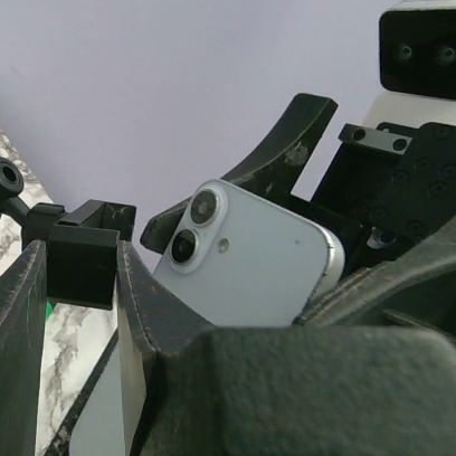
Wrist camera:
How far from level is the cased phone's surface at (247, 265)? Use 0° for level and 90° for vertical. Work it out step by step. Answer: Normal (right, down, forward): x=-0.63, y=-0.24, z=-0.74
Up: x=0.83, y=-0.53, z=-0.18
Result: 75°
